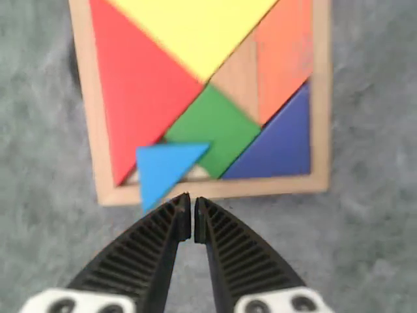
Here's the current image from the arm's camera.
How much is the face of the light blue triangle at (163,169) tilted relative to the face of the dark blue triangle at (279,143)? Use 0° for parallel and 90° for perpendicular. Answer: 3 degrees.
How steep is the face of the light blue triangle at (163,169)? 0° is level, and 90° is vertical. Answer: 0 degrees.
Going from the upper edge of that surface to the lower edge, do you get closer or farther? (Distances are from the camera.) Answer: Farther.
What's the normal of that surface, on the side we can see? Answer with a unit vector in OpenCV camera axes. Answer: x=0.05, y=0.15, z=-0.99
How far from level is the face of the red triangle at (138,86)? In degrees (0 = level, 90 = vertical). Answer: 1 degree.
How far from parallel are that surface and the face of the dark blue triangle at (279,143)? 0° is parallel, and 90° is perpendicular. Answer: 4 degrees.
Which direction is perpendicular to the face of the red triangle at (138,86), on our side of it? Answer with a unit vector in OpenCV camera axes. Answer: x=0.03, y=0.14, z=-0.99
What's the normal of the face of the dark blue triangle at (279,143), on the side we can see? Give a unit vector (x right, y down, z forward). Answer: x=0.09, y=0.18, z=-0.98
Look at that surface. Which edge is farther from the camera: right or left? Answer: The right edge.
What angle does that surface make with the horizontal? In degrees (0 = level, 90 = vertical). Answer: 3 degrees.
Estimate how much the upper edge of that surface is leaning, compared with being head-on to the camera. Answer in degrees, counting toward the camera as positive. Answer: 8
